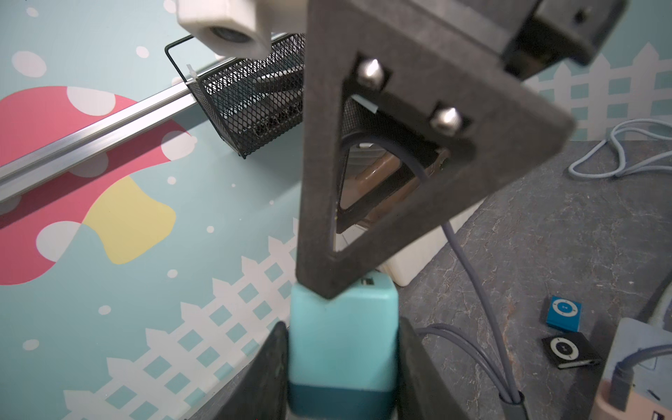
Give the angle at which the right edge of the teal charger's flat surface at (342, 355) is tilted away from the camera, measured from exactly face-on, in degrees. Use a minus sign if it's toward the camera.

-3

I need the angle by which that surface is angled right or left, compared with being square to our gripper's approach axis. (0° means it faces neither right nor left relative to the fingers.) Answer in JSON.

{"direction": "left", "degrees": 3}

